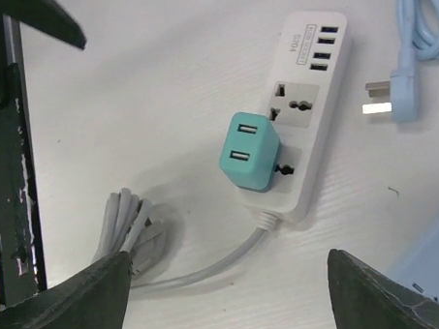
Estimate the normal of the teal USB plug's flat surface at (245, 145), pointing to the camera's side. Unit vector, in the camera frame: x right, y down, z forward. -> [-0.32, -0.30, -0.90]
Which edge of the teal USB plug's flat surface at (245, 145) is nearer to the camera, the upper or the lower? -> the lower edge
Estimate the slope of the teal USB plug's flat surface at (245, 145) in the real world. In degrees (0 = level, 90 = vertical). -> 2 degrees
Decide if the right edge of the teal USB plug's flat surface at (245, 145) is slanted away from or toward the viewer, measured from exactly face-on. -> toward the viewer
